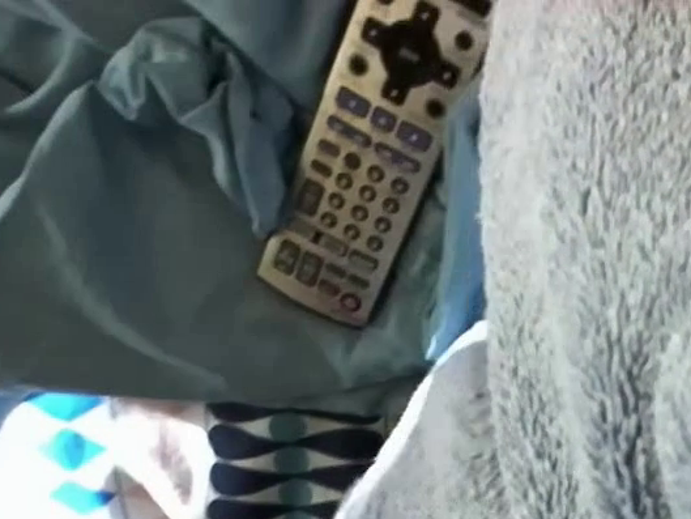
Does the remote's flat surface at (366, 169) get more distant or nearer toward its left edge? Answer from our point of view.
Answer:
More distant
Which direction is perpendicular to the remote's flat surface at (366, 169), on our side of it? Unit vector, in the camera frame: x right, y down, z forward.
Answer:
x=-0.24, y=0.19, z=-0.95
